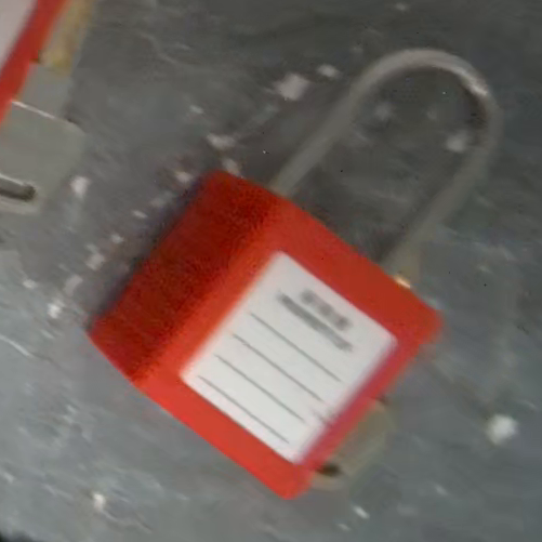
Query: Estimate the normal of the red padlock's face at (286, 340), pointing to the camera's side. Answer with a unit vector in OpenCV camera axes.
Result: (0.55, 0.34, -0.76)
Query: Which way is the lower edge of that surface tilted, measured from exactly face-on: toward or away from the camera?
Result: Away from the camera.
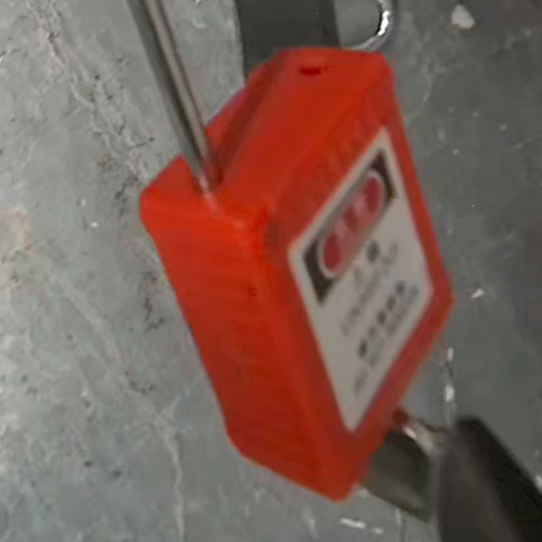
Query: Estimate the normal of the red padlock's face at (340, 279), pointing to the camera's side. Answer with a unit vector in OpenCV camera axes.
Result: (0.75, 0.21, -0.63)
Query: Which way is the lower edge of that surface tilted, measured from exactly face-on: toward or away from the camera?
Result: Away from the camera.
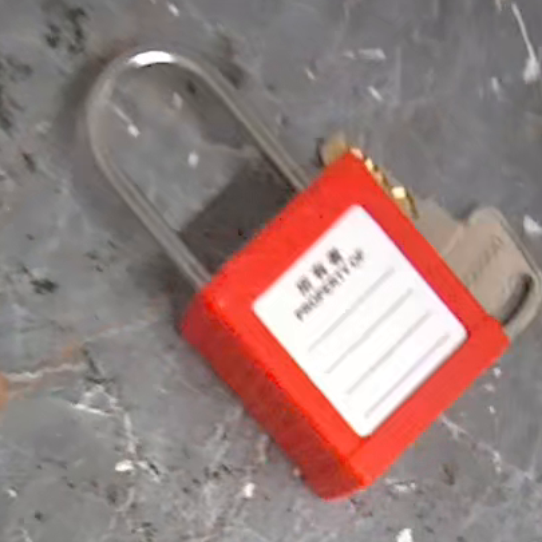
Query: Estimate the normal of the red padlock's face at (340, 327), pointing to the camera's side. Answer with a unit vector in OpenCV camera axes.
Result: (0.29, -0.33, -0.90)
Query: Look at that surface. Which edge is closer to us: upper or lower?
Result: The lower edge.
